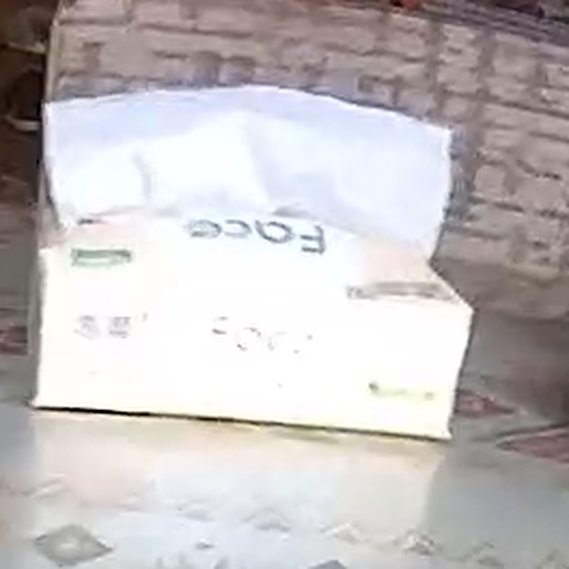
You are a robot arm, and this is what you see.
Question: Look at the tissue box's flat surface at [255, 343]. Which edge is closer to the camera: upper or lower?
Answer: upper

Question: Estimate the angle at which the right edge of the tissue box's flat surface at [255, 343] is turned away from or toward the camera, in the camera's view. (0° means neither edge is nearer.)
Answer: 10° away

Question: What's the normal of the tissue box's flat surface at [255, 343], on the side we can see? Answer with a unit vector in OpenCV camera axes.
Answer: x=0.19, y=0.25, z=-0.95

